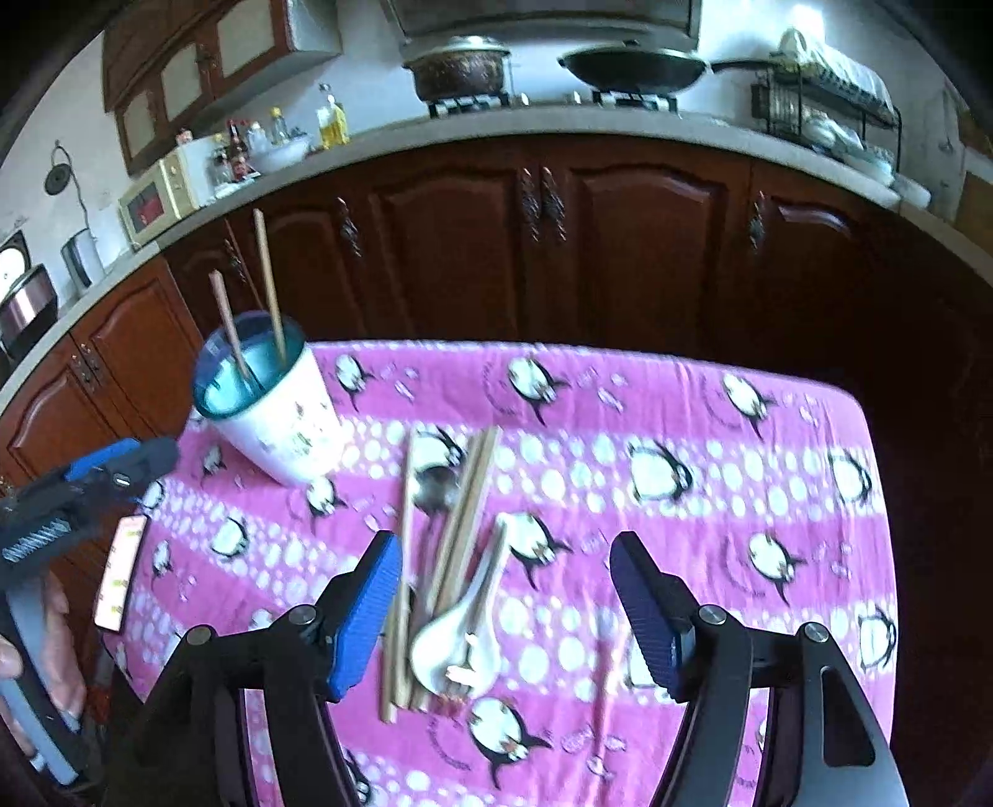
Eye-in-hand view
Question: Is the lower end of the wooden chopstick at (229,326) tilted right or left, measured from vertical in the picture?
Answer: Right.

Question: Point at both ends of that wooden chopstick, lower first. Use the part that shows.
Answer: (247,381) and (215,269)

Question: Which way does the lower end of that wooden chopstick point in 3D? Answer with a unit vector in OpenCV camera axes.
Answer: [0.23, 0.93, 0.30]

